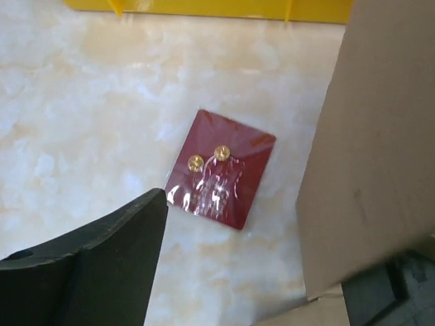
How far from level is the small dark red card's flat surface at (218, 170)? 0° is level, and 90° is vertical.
2°.
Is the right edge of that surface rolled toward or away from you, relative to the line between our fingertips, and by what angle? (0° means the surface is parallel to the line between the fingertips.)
2° away from me.
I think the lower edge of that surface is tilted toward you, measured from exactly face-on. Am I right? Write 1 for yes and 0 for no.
1
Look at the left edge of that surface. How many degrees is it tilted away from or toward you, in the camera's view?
3° away from me.
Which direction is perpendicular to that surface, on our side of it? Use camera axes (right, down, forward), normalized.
(-0.06, -0.20, -0.98)
